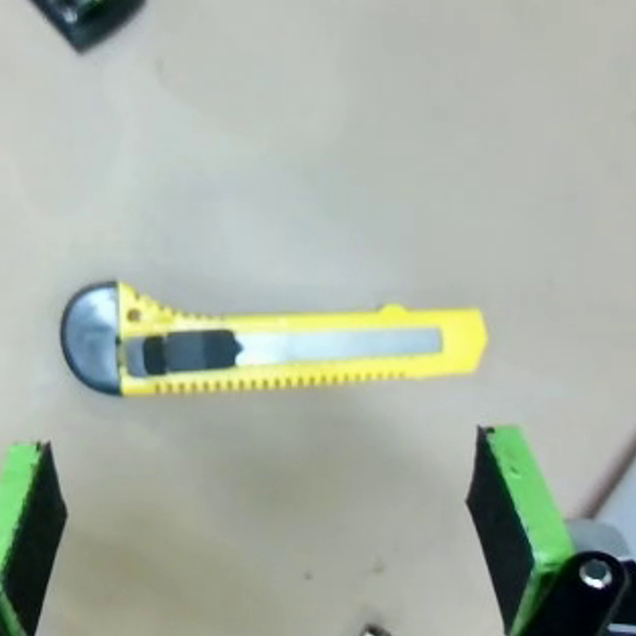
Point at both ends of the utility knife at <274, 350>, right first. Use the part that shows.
<487, 344> and <60, 350>
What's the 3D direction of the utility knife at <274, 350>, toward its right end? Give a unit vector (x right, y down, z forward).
[0.94, 0.00, 0.34]
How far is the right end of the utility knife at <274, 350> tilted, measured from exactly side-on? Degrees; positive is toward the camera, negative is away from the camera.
-18
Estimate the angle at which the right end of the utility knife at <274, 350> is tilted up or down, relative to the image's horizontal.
Up by 1 deg.
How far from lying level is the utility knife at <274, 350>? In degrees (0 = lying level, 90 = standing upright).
6 deg.
